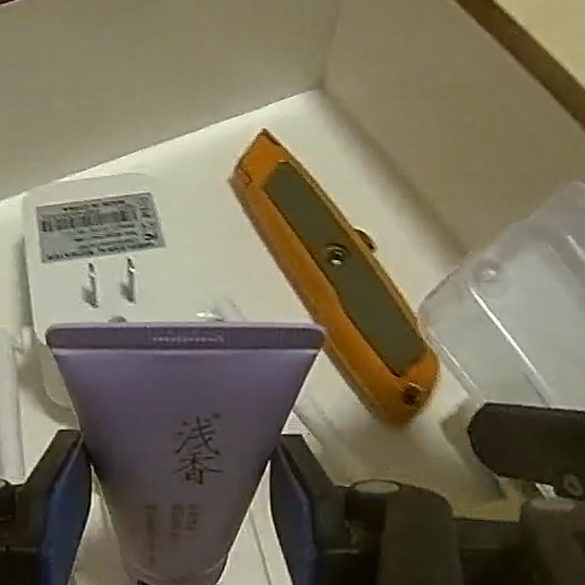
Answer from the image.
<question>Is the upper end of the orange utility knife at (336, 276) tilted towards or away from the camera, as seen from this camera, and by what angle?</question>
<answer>23° away</answer>
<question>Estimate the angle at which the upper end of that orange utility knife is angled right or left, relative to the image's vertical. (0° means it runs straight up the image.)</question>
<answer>33° left</answer>
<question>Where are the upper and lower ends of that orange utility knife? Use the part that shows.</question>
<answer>(246, 141) and (422, 413)</answer>
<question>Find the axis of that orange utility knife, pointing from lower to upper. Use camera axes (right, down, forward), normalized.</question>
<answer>[-0.48, -0.79, 0.39]</answer>
